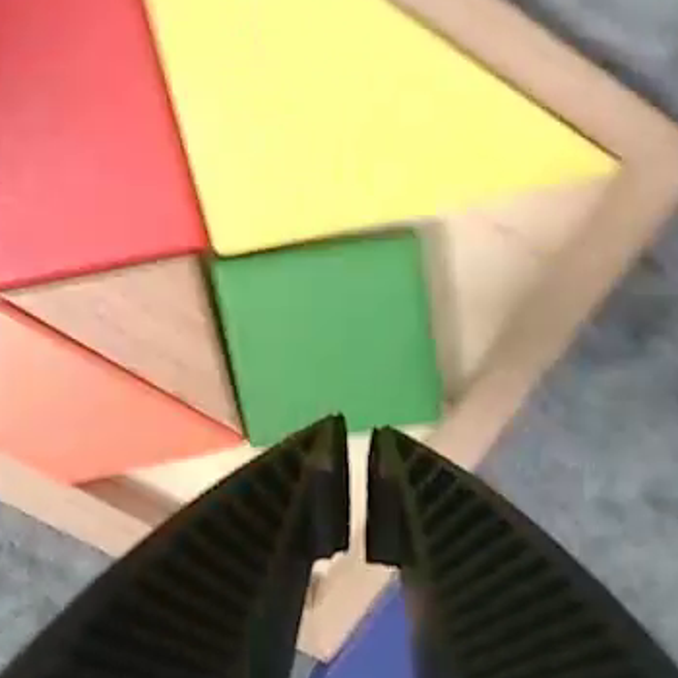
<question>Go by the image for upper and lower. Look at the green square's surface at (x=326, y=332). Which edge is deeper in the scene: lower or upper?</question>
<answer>Lower.</answer>
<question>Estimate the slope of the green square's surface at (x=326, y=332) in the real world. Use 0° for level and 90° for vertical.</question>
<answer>1°.</answer>
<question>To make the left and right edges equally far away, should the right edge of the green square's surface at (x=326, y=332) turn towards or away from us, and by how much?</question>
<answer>Turn it away from us by 4°.</answer>
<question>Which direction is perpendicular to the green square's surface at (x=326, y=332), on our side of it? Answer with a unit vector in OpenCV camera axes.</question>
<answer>[-0.06, 0.31, -0.95]</answer>
